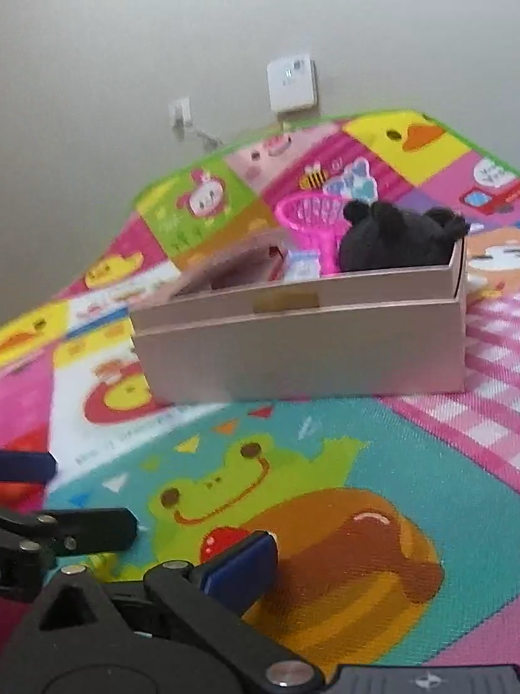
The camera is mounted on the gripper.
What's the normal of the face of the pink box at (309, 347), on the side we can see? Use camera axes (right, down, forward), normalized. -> [-0.41, 0.40, -0.82]
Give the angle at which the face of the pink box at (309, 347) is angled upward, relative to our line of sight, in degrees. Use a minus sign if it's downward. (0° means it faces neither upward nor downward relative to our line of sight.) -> -25
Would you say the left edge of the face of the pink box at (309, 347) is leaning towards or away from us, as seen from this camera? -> Away from us
